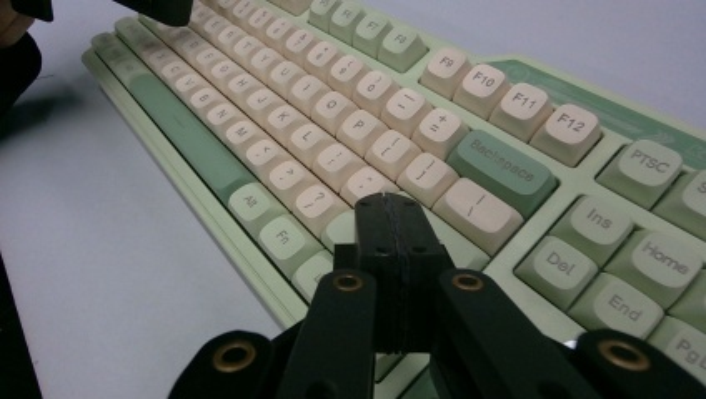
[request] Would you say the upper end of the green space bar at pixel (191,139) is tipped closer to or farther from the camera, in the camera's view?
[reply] Farther
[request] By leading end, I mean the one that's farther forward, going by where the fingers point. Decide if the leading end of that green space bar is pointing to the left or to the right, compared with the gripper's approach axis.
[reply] Left
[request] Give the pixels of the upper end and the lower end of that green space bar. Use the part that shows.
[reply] (134,78) and (241,192)
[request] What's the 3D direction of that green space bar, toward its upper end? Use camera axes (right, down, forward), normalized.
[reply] x=-0.67, y=-0.56, z=0.49
